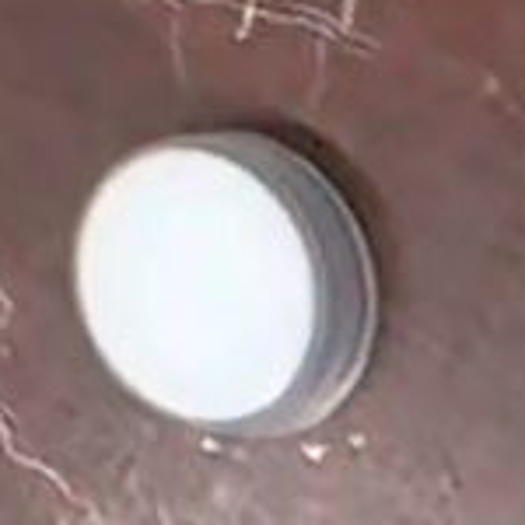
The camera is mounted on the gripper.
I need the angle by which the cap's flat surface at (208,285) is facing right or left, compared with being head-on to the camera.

Left by 28 degrees

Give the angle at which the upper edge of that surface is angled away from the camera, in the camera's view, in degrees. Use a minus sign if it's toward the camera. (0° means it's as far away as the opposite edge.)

-3

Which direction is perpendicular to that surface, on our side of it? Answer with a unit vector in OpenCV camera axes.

x=-0.46, y=0.03, z=-0.89

